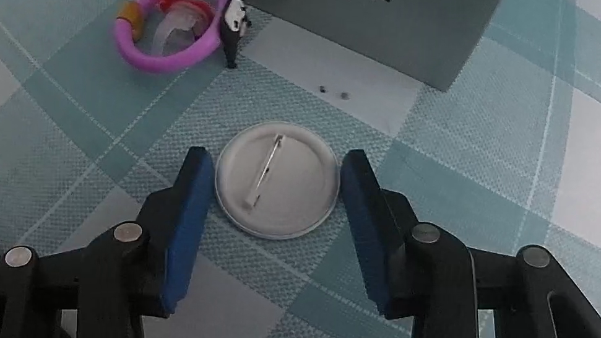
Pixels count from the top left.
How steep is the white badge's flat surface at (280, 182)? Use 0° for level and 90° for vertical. 4°
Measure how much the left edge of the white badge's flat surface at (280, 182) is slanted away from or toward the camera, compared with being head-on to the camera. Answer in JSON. {"direction": "toward", "degrees": 2}
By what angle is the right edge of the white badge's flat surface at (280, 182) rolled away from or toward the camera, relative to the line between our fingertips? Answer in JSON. {"direction": "away", "degrees": 2}
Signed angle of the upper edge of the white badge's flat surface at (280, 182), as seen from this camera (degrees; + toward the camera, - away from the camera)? -15
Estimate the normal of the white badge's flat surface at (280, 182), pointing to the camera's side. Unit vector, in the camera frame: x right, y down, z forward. (0.08, -0.29, -0.95)
